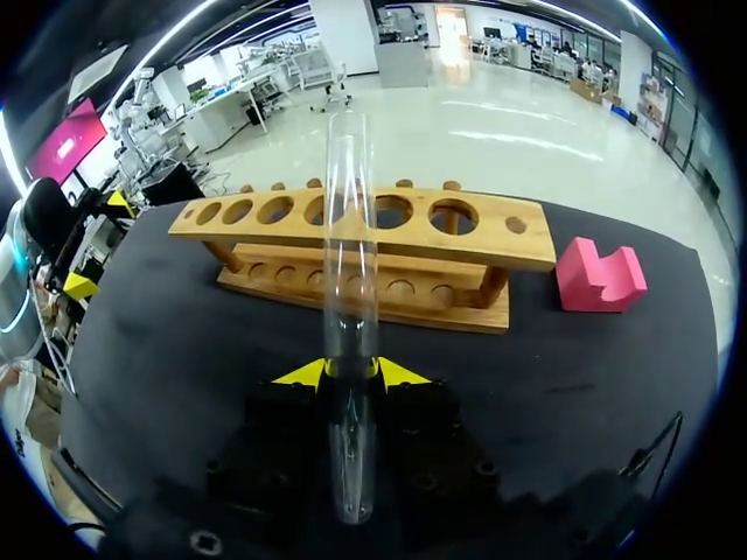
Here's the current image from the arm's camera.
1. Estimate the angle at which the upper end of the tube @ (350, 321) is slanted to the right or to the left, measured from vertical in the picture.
1° to the left.
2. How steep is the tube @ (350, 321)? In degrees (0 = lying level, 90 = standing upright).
27°.
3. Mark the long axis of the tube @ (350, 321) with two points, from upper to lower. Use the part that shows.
(349, 112) and (355, 524)
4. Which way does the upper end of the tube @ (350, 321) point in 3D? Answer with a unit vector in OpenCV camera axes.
[-0.02, -1.00, 0.09]
